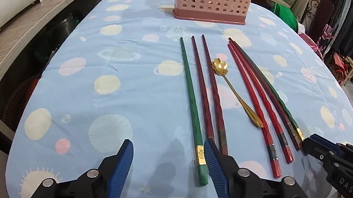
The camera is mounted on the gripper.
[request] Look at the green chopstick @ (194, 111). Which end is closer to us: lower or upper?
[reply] lower
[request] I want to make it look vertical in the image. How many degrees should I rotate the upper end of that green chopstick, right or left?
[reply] turn it 9° right
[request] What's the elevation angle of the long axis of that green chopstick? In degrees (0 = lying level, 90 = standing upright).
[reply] 1°
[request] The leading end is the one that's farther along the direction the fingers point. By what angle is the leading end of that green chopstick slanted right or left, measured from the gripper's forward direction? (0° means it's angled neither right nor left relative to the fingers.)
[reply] 2° left
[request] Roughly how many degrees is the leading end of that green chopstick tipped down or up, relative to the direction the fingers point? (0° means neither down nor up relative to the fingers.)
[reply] 36° up
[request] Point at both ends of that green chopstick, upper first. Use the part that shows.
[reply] (180, 37) and (203, 185)
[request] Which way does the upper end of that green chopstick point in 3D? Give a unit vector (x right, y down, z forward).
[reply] x=-0.07, y=-0.78, z=0.62
